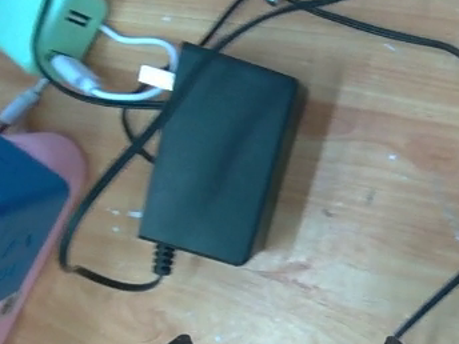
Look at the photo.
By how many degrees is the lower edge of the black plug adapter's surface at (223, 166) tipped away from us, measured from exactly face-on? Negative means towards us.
1

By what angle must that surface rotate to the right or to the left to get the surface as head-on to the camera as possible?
turn it 15° to the right

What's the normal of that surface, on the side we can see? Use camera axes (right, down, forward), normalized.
(-0.25, 0.03, -0.97)

